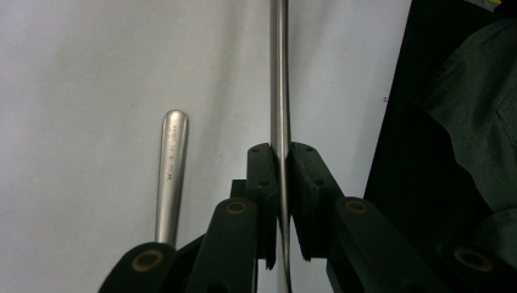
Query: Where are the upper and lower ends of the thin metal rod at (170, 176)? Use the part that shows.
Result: (175, 110) and (165, 247)
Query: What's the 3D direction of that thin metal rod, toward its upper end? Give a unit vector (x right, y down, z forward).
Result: [0.04, -0.99, 0.10]
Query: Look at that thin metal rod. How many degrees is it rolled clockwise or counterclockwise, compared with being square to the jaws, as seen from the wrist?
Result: clockwise by 3 degrees
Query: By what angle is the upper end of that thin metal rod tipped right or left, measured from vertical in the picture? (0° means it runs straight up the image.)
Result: right by 4 degrees
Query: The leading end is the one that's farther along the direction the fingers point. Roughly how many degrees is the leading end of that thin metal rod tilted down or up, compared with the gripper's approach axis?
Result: up by 67 degrees
